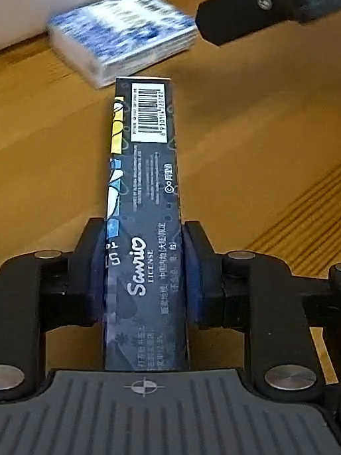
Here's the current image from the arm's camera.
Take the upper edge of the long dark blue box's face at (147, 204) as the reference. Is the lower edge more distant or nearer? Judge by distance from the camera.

nearer

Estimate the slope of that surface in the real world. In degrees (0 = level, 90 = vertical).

6°

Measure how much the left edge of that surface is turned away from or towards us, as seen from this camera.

towards us by 3°

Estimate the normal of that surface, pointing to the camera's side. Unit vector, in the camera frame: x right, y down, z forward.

(0.07, -0.64, -0.76)

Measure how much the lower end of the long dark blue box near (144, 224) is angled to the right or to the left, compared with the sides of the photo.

to the right by 1°

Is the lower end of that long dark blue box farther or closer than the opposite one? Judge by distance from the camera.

closer

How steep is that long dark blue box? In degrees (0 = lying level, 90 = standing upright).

5°

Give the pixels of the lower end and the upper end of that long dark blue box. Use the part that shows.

(146, 371) and (142, 76)

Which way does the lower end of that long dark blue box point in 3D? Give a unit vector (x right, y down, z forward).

(0.05, 0.77, -0.63)

